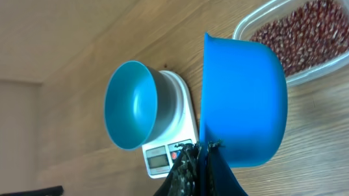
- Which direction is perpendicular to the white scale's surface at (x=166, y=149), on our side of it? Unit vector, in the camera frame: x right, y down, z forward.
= (-0.66, 0.05, -0.75)
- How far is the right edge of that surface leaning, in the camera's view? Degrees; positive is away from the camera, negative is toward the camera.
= -45
